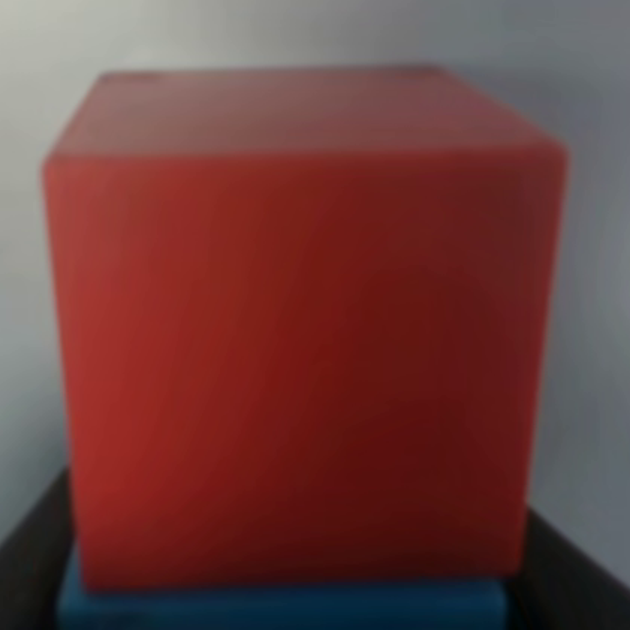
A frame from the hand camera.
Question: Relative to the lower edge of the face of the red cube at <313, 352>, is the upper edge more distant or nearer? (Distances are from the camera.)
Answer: Nearer.

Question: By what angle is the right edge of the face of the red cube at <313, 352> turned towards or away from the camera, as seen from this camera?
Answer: 9 deg away.

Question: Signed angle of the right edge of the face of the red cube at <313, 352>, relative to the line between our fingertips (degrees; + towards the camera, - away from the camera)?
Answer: -2

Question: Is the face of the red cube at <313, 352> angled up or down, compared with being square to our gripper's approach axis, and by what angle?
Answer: 2 deg down.

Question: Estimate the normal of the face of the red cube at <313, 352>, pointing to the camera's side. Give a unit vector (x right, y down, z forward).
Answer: (0.14, 0.45, -0.88)

